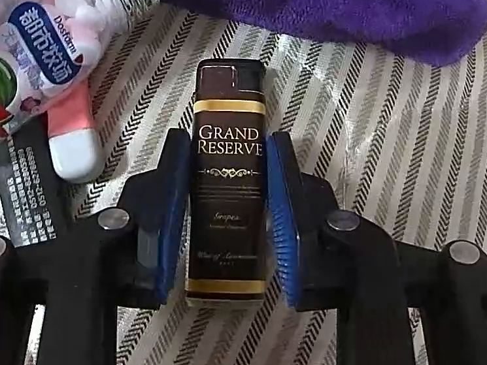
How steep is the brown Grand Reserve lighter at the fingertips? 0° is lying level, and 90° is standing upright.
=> 2 degrees
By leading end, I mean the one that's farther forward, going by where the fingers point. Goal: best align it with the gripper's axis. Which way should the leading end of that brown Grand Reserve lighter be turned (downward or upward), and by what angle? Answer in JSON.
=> {"turn": "down", "degrees": 45}
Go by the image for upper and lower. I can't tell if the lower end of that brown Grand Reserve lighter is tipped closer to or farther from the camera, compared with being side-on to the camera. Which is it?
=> Closer
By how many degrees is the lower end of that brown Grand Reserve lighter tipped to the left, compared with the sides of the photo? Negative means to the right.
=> 0
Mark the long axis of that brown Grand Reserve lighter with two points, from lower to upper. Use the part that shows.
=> (229,304) and (229,59)
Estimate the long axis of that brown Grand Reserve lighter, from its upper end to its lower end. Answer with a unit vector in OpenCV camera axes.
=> x=0.01, y=0.98, z=-0.18
